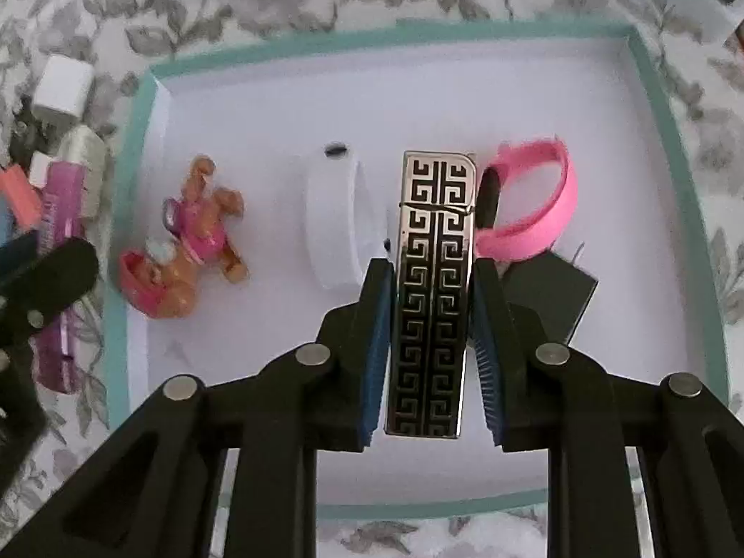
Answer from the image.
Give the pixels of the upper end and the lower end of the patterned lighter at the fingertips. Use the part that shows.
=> (442, 151) and (418, 438)
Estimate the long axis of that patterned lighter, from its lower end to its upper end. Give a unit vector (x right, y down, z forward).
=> x=0.10, y=-0.99, z=-0.04
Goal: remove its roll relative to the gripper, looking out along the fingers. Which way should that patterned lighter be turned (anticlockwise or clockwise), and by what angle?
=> turn it anticlockwise by 5 degrees
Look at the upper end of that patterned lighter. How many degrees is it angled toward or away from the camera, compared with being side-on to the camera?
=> toward the camera by 4 degrees
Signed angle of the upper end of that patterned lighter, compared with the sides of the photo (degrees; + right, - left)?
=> 5
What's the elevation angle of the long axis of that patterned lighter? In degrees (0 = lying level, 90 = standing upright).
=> 9 degrees
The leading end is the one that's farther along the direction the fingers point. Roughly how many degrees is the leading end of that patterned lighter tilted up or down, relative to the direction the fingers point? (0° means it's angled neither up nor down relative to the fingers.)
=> up by 61 degrees
